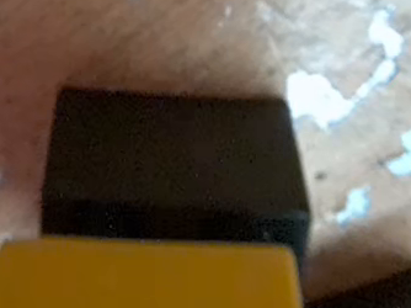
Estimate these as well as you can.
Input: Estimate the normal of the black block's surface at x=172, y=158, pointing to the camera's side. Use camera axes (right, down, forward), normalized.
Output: [0.10, -0.68, -0.73]
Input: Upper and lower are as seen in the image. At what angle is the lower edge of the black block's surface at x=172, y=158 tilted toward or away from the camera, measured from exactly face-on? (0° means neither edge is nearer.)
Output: 42 degrees toward.
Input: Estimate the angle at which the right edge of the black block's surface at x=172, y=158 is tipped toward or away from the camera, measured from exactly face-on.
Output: 6 degrees away.
